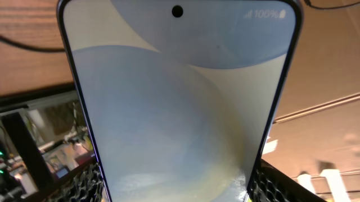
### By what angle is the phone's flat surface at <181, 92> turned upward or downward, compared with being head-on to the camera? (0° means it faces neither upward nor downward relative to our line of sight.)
26 degrees down

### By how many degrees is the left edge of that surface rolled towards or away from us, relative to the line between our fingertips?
2 degrees away

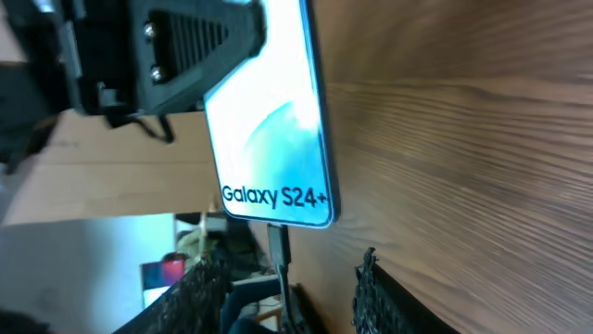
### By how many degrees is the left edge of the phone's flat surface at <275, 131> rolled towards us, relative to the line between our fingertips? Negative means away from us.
-38

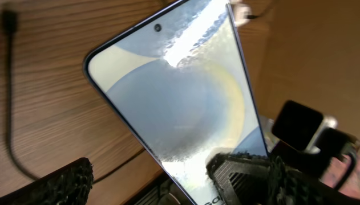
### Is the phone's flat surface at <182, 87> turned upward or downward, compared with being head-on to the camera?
down

